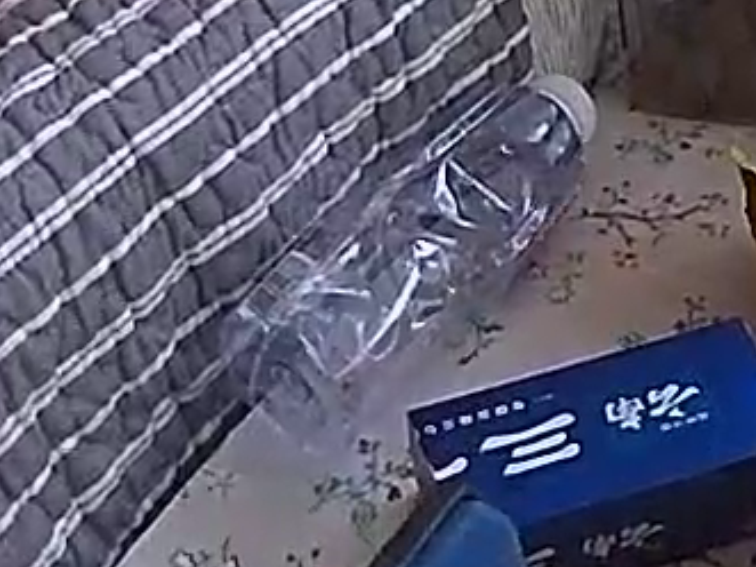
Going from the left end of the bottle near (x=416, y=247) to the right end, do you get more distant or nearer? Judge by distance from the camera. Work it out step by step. Ends: right (x=591, y=100); left (x=246, y=396)
Axis, left to right (right, down, forward): x=0.65, y=-0.54, z=0.54
Result: More distant
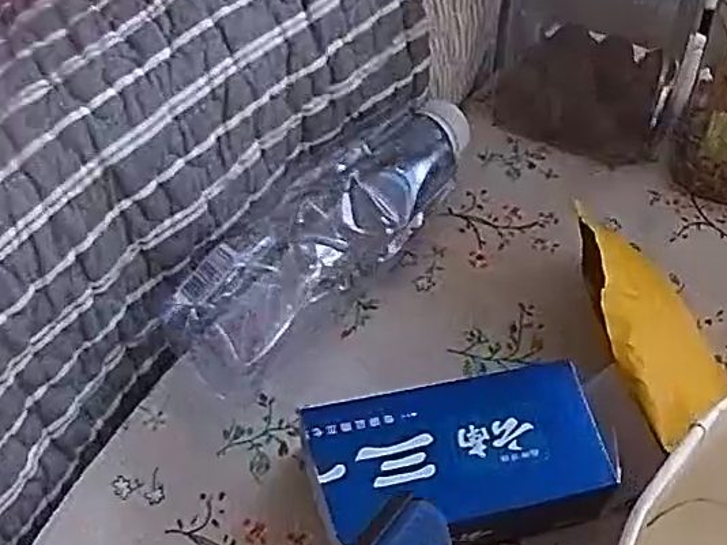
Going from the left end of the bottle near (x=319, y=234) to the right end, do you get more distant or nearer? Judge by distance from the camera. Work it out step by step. Ends: right (x=466, y=119); left (x=180, y=358)
Axis, left to right (right, down, forward): x=0.67, y=-0.57, z=0.48
Result: More distant
